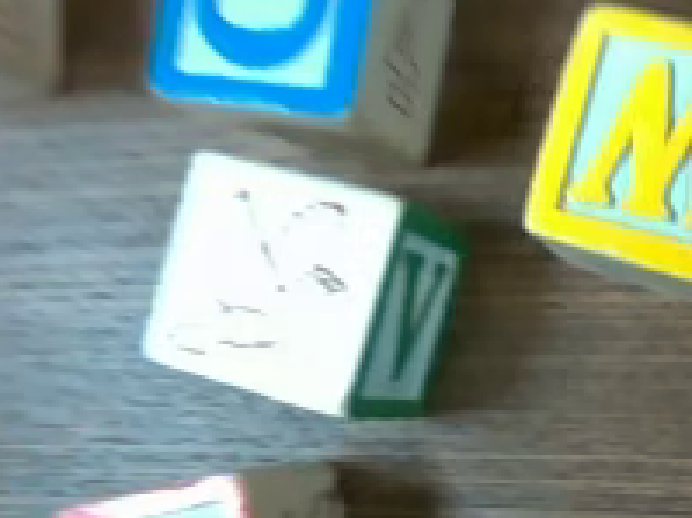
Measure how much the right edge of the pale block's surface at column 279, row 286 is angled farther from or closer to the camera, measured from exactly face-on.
27° closer to the camera
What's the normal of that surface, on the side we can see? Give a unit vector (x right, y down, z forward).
x=-0.40, y=-0.09, z=-0.91
